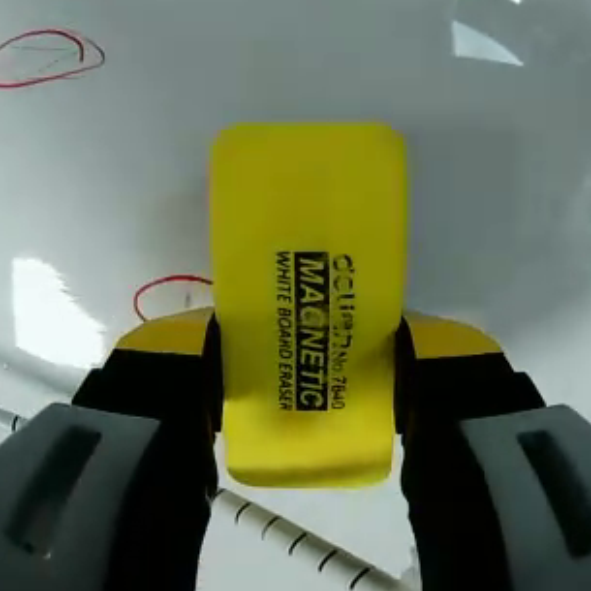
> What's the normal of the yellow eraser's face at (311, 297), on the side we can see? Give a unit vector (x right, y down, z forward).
(-0.03, 0.23, -0.97)
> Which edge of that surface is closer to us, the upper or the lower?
The upper edge.
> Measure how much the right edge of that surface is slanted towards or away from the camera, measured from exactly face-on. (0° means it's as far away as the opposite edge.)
0°.
